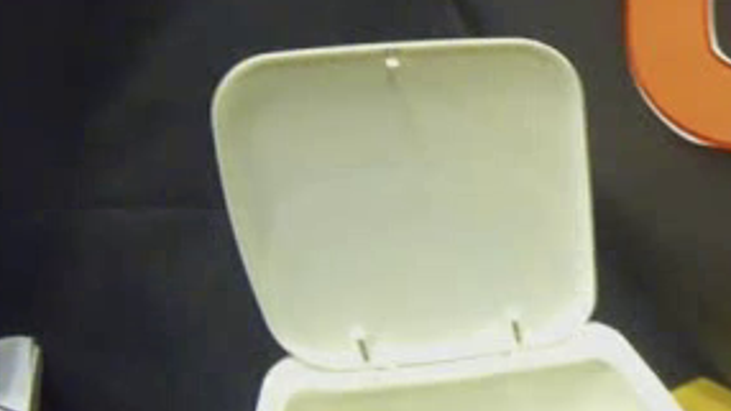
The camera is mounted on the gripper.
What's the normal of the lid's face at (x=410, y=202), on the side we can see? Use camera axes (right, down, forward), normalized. [0.02, 0.41, -0.91]
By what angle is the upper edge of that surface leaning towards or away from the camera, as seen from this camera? 24 degrees towards the camera
